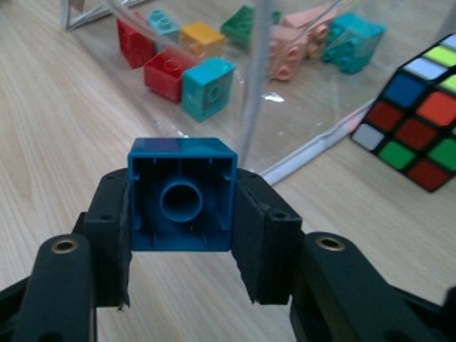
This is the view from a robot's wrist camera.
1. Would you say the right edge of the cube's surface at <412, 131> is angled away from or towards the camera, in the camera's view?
towards
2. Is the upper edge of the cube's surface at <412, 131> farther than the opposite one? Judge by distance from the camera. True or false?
false
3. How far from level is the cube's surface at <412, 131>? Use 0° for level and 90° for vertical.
90°
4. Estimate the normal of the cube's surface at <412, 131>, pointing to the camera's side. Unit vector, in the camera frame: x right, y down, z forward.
[-0.72, 0.48, -0.50]
